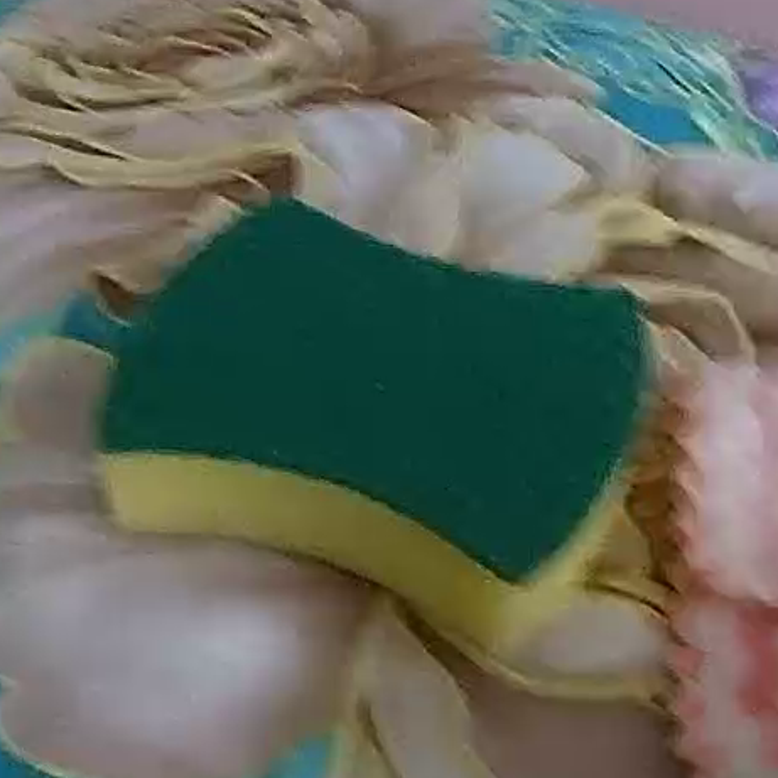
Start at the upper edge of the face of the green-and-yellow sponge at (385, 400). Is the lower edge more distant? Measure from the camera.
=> no
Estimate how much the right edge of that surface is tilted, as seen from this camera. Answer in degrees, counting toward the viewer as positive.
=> 0
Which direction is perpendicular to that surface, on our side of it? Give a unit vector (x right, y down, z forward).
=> [0.01, -0.63, -0.77]
